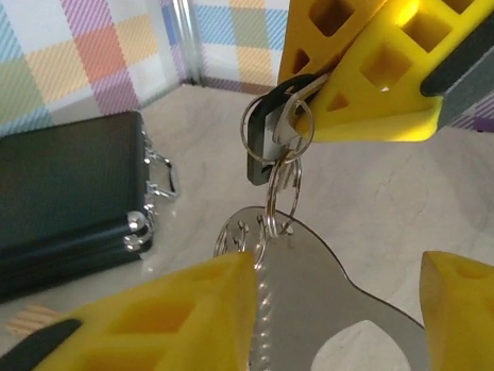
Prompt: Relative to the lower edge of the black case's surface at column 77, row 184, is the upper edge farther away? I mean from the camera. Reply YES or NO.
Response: YES

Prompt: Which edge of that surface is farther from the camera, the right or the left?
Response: left

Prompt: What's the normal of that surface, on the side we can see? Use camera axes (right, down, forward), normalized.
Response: [-0.14, -0.80, -0.59]

